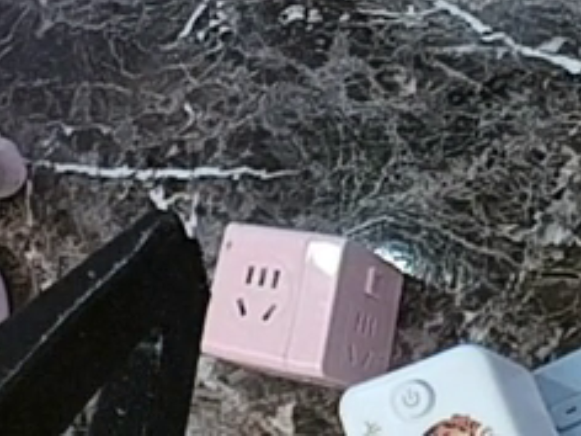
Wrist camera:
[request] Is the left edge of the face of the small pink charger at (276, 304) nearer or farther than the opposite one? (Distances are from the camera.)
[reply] Farther.
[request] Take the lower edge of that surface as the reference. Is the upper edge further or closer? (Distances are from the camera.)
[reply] Further.
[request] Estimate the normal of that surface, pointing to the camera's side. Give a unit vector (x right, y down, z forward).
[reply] [-0.50, -0.31, -0.81]
